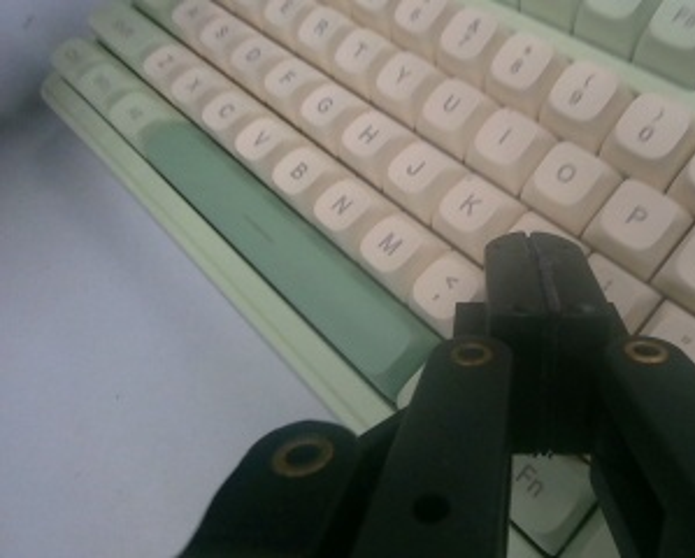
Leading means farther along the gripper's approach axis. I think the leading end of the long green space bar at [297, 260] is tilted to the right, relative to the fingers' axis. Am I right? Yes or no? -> no
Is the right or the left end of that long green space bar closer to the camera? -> the right end
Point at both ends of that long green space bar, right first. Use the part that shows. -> [420, 369] and [150, 128]
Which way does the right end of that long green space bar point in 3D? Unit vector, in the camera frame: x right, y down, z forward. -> (0.60, 0.54, -0.59)
